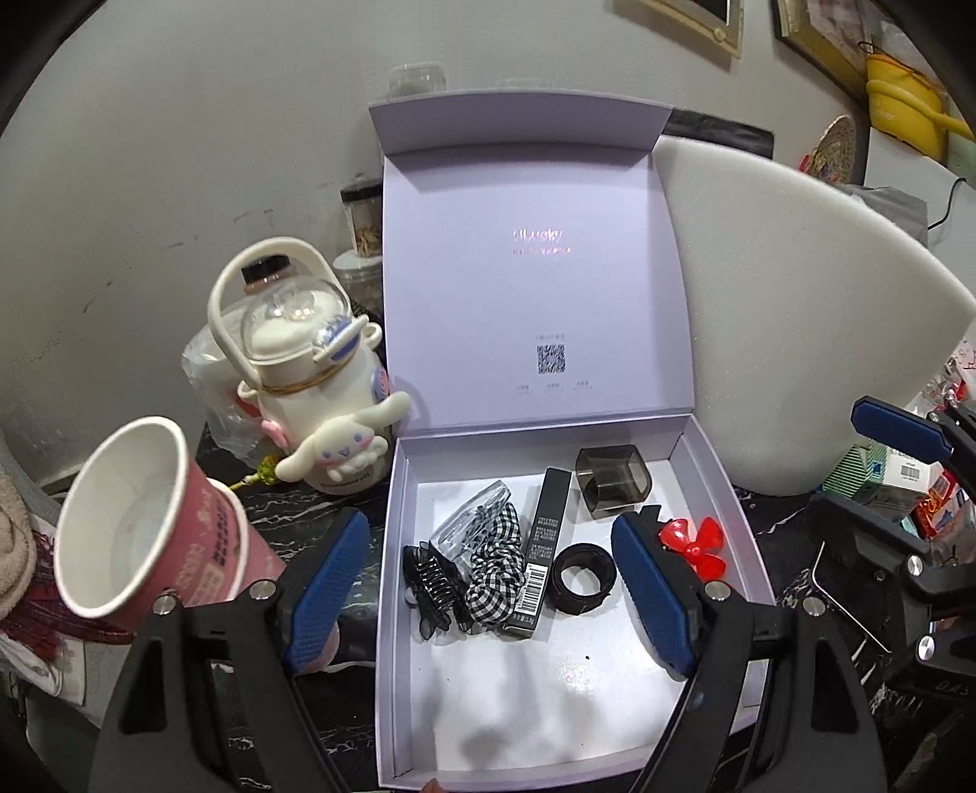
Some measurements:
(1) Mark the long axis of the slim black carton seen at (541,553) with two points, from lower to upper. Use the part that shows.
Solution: (520,636) and (558,468)
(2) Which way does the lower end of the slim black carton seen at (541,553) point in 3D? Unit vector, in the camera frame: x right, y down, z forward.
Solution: x=-0.27, y=0.67, z=-0.69
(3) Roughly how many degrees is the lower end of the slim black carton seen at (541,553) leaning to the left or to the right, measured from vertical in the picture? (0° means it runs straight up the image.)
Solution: 13° left
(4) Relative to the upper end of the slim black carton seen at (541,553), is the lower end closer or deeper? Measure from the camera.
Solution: closer
